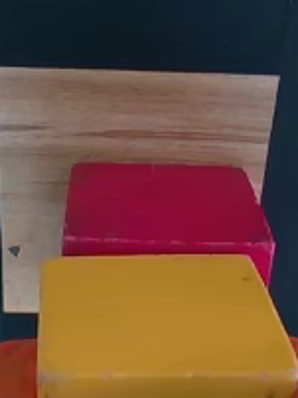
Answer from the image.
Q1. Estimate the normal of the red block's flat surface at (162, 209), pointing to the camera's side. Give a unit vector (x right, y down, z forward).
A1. [0.04, -0.92, -0.38]

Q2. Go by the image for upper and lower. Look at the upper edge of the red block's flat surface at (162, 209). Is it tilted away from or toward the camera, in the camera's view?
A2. away

